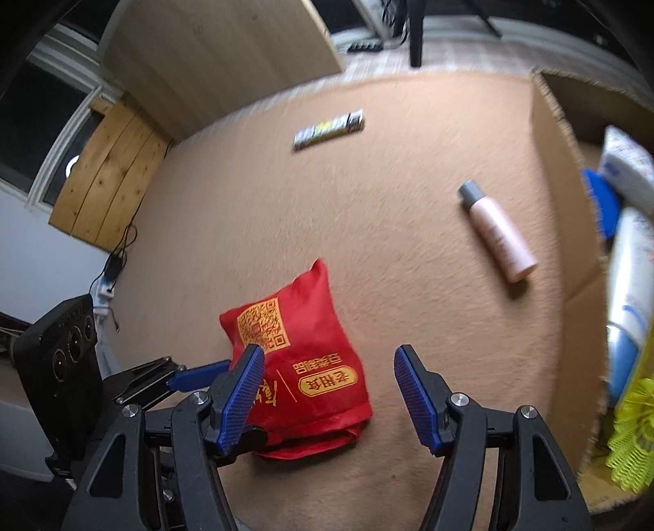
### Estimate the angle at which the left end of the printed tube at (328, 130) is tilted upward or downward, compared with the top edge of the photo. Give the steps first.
Ends: left (291, 144); right (365, 118)
Result: Down by 19 degrees

